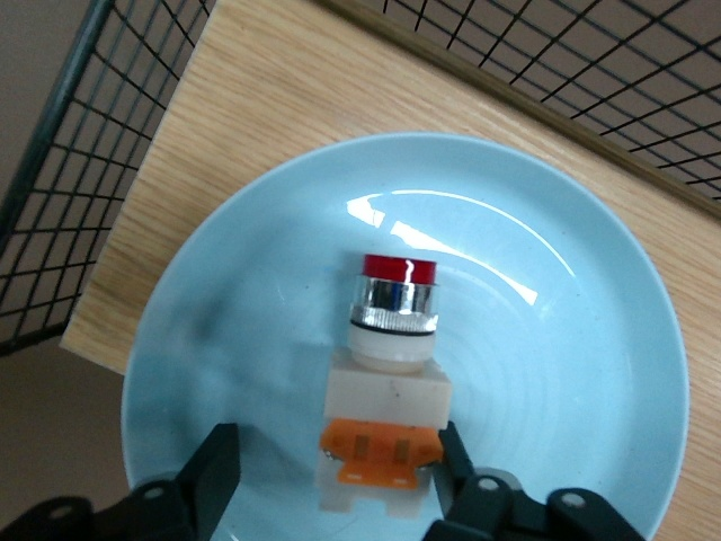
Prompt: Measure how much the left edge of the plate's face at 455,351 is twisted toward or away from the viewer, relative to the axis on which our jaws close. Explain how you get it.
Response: Normal (right, down, forward): [0.03, 0.11, -0.99]
Line between the fingertips: [1.00, -0.02, -0.01]
Result: 2° toward the viewer.

